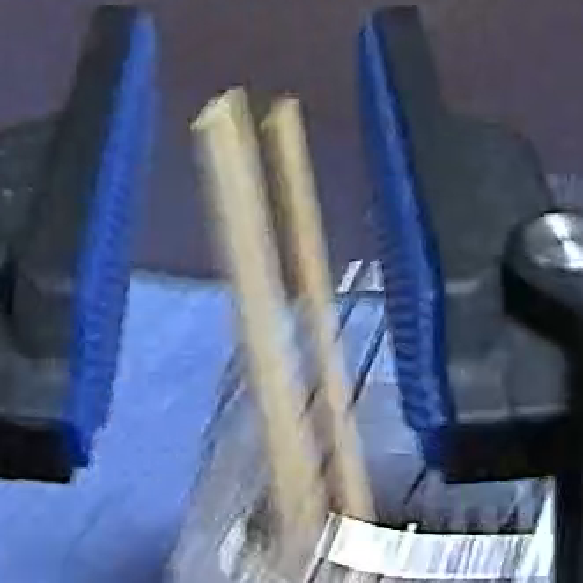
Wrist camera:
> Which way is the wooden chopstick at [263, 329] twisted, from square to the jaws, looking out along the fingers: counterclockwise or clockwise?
counterclockwise
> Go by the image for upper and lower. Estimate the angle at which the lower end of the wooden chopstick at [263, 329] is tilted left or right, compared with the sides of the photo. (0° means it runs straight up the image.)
11° right
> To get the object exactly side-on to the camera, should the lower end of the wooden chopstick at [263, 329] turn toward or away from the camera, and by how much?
turn it 37° toward the camera
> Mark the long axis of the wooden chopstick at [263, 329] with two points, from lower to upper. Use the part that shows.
[311, 562] and [218, 92]
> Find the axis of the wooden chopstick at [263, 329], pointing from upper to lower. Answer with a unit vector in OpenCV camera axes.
[0.14, 0.83, 0.55]
